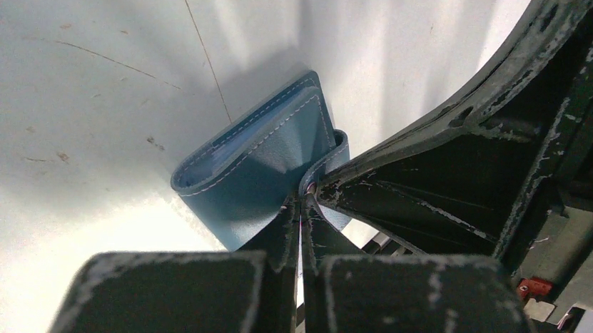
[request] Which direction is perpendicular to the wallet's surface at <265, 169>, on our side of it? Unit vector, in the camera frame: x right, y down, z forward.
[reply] (0.65, 0.39, -0.65)
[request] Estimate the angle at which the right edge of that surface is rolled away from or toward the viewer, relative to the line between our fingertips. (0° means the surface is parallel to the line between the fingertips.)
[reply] 42 degrees away
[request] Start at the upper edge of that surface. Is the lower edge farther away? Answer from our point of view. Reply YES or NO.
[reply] YES
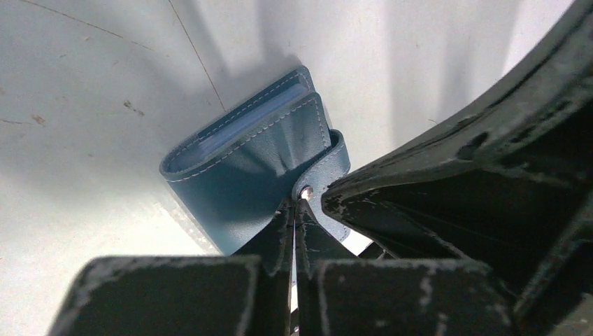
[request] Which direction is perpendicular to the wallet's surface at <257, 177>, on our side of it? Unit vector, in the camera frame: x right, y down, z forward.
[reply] (0.54, 0.44, -0.72)
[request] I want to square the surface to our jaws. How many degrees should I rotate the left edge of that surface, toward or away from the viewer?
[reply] turn it 33 degrees away from the viewer
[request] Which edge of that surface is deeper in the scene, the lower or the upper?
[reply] lower
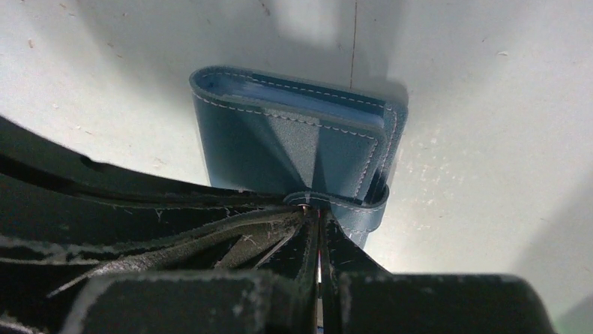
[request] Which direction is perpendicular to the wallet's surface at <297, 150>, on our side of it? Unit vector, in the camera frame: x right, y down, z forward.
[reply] (-0.24, 0.64, -0.73)
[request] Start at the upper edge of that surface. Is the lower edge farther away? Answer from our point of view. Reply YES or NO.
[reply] YES
